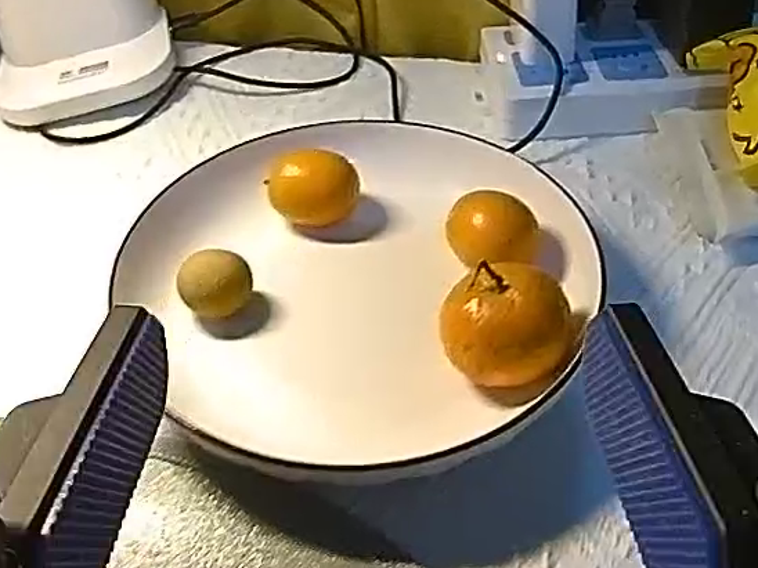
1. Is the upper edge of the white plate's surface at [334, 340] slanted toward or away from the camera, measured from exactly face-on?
Away from the camera.
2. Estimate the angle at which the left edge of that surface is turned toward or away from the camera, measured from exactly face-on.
Away from the camera by 4 deg.
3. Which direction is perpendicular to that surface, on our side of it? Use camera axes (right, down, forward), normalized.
[-0.02, -0.70, -0.71]
